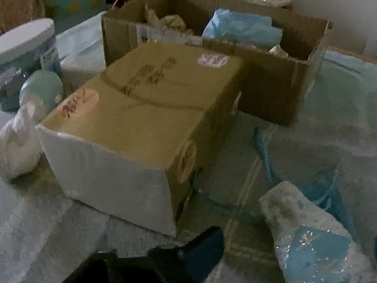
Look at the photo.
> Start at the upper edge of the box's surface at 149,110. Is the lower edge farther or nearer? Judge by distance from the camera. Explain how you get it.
Normal (right, down, forward): (-0.01, -0.74, -0.67)
Result: nearer
